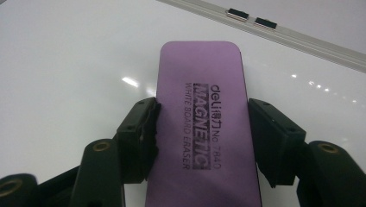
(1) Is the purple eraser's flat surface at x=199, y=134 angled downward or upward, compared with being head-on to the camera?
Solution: up
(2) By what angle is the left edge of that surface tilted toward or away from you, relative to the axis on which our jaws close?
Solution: away by 1°
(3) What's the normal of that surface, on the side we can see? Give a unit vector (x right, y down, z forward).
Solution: x=-0.01, y=-0.41, z=-0.91
